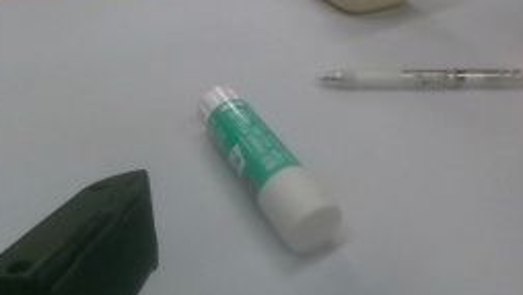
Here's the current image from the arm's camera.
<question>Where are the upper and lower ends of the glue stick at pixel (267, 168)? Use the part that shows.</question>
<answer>(207, 93) and (327, 243)</answer>
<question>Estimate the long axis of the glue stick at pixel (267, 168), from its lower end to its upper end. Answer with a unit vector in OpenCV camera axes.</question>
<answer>x=-0.47, y=-0.58, z=0.67</answer>
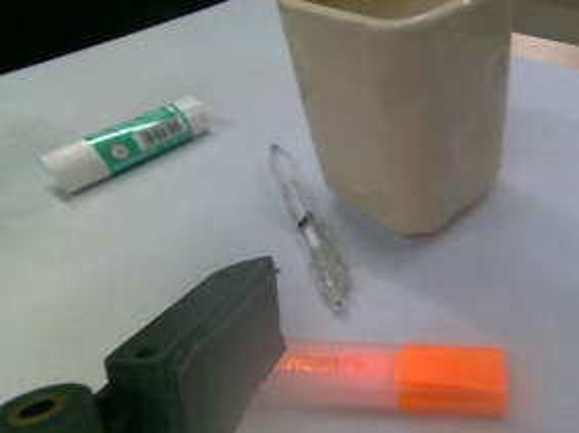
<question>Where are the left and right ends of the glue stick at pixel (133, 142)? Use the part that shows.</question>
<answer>(53, 176) and (204, 112)</answer>
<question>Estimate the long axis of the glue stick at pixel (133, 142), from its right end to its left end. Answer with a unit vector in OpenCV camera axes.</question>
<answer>x=-0.78, y=0.52, z=-0.34</answer>
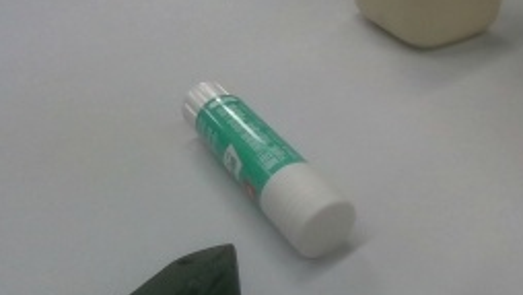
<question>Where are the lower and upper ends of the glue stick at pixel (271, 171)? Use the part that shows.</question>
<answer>(340, 244) and (192, 89)</answer>
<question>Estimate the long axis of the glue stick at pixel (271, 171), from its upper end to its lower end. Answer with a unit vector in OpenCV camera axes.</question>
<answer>x=0.49, y=0.51, z=-0.71</answer>
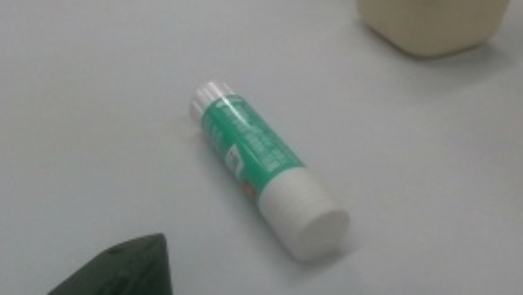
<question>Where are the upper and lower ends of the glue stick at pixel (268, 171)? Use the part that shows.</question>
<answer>(201, 86) and (331, 250)</answer>
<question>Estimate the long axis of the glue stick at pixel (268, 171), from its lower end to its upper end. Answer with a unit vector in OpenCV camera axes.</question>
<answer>x=-0.46, y=-0.57, z=0.68</answer>
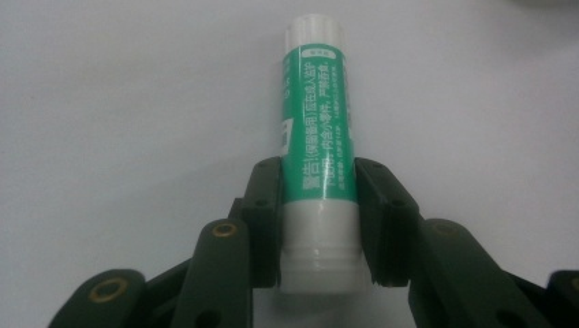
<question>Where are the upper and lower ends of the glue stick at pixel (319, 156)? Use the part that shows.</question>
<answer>(315, 15) and (321, 294)</answer>
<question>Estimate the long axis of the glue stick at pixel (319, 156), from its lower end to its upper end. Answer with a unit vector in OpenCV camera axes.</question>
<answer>x=0.01, y=-0.95, z=0.30</answer>
